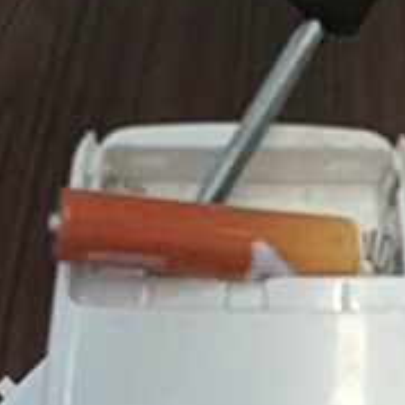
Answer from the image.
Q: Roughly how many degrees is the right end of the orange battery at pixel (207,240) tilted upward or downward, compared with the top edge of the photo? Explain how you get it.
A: Ends: right (361,252); left (52,225)
Result: 5° down
